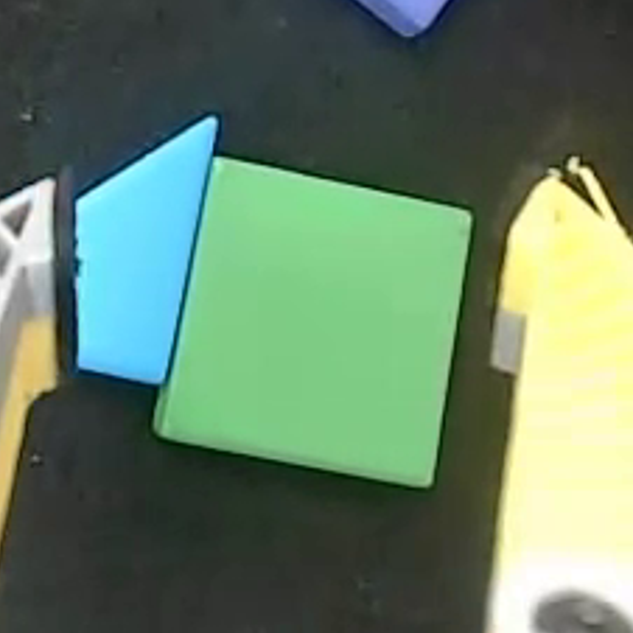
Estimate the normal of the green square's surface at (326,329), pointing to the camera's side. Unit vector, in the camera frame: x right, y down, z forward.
[0.28, 0.06, -0.96]
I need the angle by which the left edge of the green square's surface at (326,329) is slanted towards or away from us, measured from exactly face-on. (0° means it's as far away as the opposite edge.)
Towards by 16 degrees
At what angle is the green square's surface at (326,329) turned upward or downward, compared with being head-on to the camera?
Down by 4 degrees
